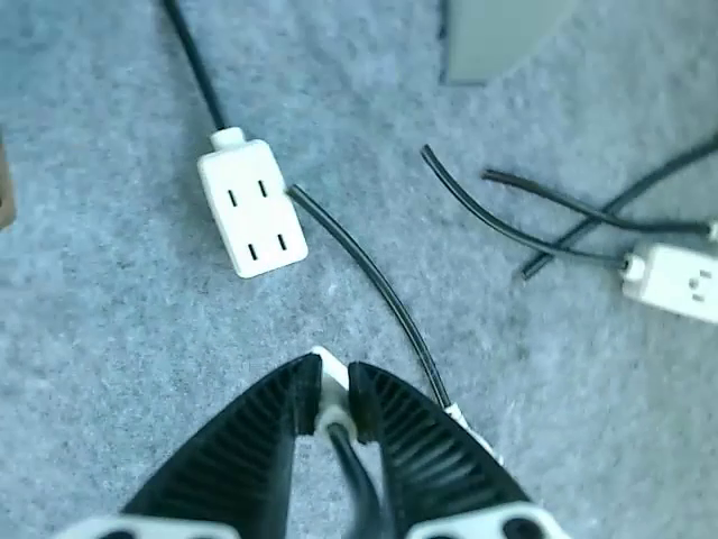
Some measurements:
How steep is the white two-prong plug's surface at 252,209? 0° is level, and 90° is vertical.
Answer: 5°.
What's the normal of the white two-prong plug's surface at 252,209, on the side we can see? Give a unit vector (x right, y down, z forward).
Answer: (0.20, 0.09, -0.98)
